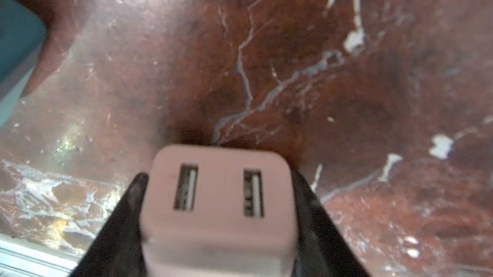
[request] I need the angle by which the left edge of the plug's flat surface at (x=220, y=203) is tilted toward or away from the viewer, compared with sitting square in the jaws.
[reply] 0 deg.
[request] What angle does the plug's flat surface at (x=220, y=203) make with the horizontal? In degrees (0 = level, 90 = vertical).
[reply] 89 deg.
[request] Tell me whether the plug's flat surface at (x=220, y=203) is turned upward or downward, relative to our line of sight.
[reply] Up.
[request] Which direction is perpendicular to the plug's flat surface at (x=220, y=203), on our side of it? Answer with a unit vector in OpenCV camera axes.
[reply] (0.08, -0.58, -0.81)
